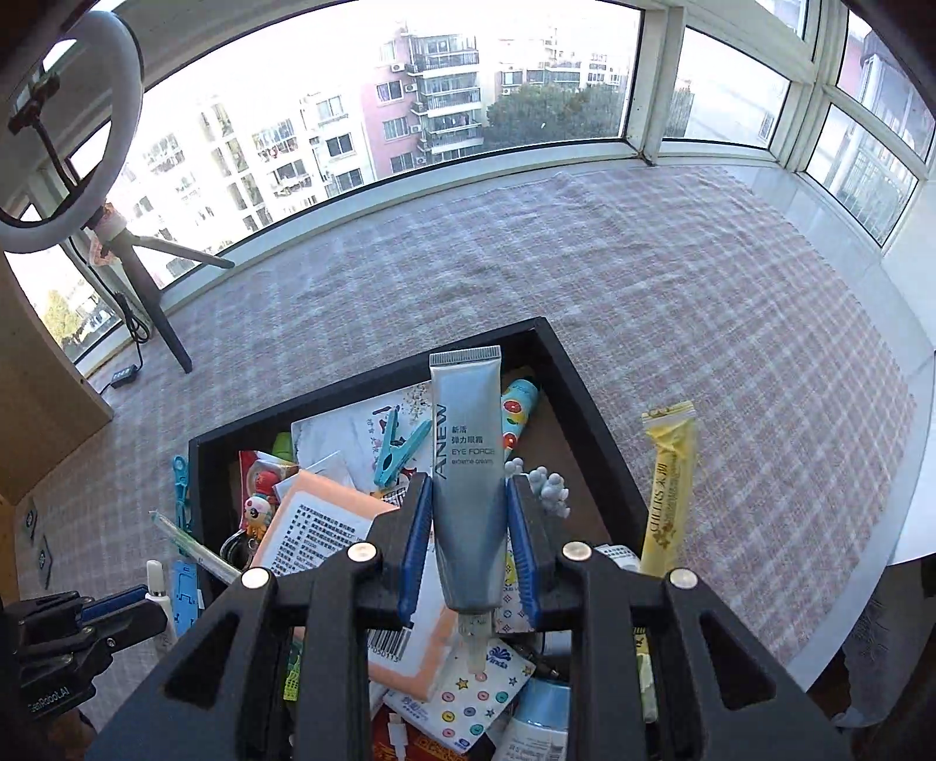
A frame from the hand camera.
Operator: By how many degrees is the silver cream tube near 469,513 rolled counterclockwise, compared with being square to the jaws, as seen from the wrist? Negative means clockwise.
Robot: 2
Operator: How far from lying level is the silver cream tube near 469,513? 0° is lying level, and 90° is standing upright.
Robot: 15°
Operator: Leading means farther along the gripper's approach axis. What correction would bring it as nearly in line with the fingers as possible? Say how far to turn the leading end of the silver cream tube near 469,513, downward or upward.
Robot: turn it down by 62°
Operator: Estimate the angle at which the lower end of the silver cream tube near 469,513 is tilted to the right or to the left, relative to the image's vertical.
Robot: right by 2°
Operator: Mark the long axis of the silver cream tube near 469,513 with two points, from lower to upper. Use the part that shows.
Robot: 474,676 and 465,346
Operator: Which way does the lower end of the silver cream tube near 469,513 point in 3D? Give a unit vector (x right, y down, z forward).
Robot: (0.03, 0.97, -0.25)
